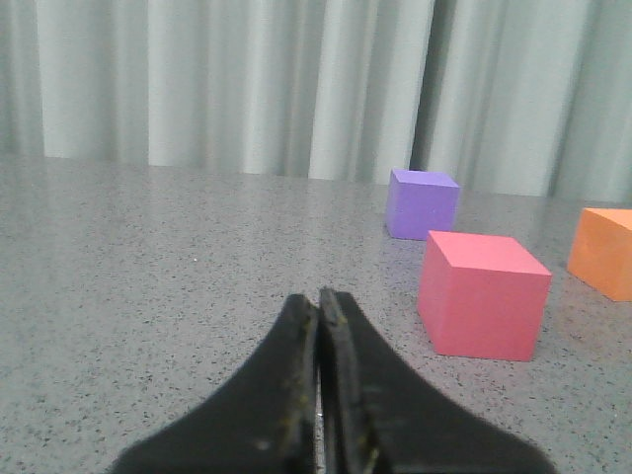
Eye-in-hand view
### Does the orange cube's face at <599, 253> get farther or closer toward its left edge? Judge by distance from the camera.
farther

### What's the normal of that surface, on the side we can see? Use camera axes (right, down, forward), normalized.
(-0.98, -0.01, -0.18)

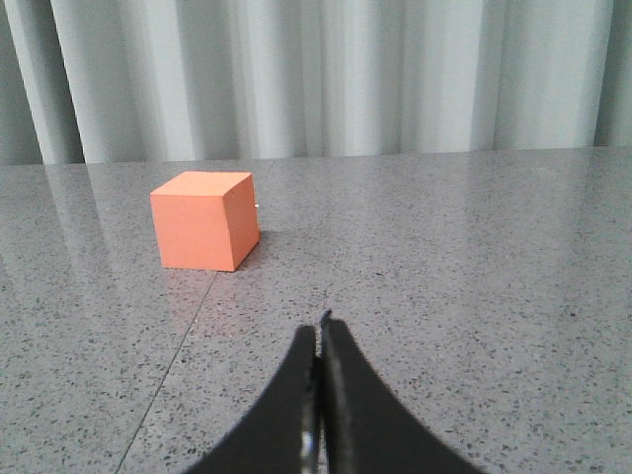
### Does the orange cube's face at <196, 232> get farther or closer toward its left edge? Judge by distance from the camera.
farther

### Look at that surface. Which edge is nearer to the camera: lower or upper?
the upper edge

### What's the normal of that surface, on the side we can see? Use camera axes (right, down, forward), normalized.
(-0.19, 0.39, -0.90)

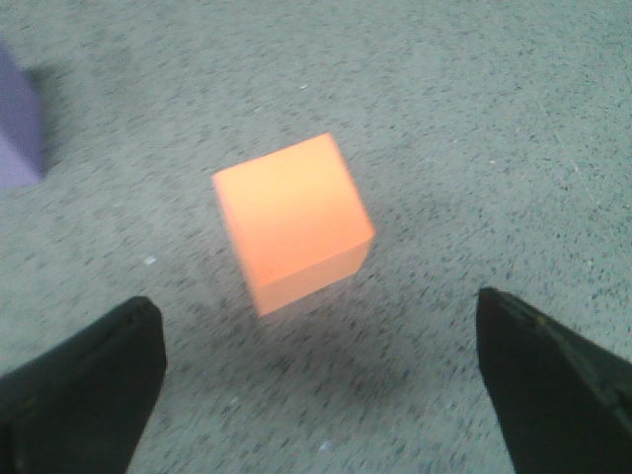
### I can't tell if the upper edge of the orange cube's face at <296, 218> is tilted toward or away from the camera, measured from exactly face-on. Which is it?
away from the camera

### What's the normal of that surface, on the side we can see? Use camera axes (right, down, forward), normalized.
(0.08, -0.32, -0.94)

